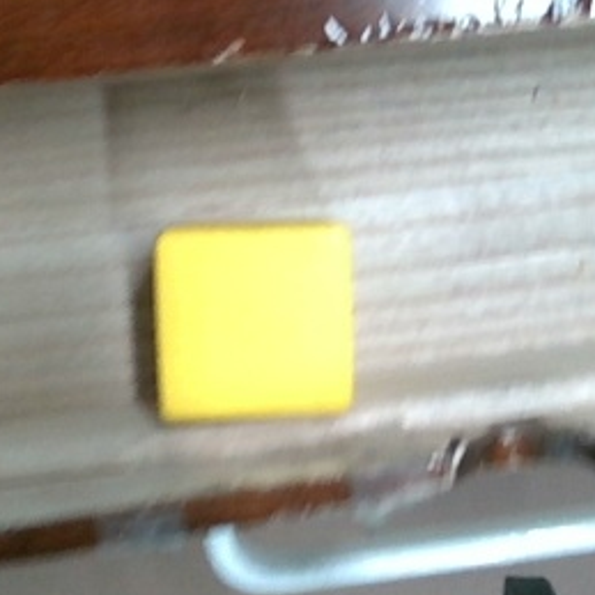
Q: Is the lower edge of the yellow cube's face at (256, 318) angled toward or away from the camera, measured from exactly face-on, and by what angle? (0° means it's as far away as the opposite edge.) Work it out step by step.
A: Normal (right, down, forward): (0.05, 0.10, -0.99)
Result: 7° away from the camera
